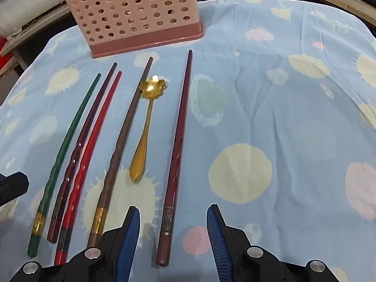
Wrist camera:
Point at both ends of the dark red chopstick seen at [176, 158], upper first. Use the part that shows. [190, 49] and [161, 266]
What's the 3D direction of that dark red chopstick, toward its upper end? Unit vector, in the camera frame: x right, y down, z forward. x=0.08, y=-0.80, z=0.59
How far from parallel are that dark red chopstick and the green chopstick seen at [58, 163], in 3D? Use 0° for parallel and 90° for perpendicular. 3 degrees
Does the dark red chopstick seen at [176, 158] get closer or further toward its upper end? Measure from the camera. Further
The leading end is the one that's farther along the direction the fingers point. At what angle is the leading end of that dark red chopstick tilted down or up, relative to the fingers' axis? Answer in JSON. {"direction": "up", "degrees": 44}
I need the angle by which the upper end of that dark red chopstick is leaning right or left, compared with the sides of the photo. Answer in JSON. {"direction": "right", "degrees": 8}
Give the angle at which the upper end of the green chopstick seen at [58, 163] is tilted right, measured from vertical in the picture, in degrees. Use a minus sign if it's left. 20
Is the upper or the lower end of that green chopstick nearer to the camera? The lower end
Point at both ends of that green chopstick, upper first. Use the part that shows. [100, 73] and [31, 257]
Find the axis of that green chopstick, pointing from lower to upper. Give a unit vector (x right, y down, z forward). x=0.04, y=-0.79, z=0.61
